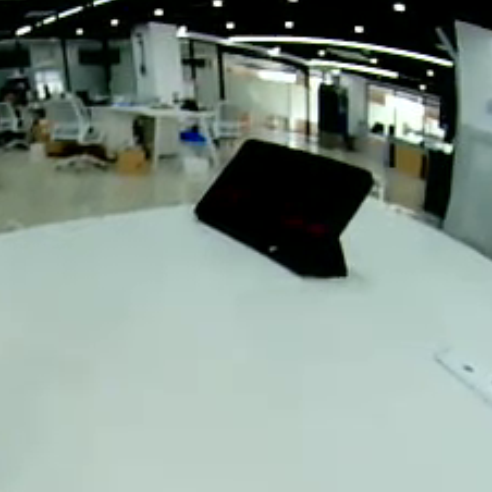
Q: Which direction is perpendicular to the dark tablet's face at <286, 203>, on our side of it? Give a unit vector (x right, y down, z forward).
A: (-0.50, -0.52, -0.69)
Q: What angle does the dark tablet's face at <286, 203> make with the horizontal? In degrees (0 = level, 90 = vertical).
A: 50 deg
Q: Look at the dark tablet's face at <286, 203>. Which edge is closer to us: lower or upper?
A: The lower edge
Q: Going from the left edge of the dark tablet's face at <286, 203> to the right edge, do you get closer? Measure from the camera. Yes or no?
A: Yes
